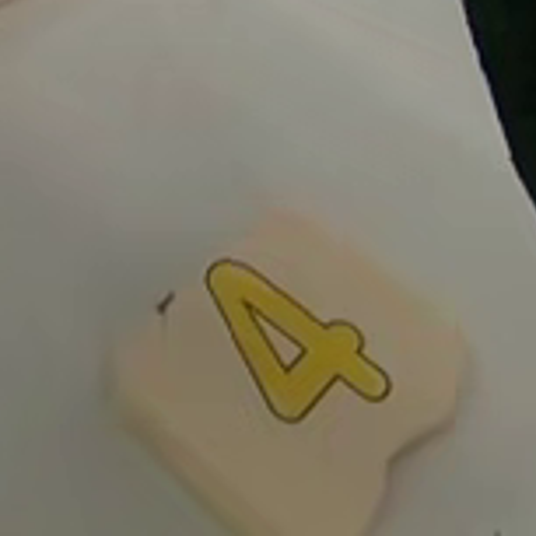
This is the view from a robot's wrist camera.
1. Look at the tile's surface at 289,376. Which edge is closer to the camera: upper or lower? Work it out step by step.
Normal (right, down, forward): (0.28, -0.58, -0.77)
Result: The lower edge
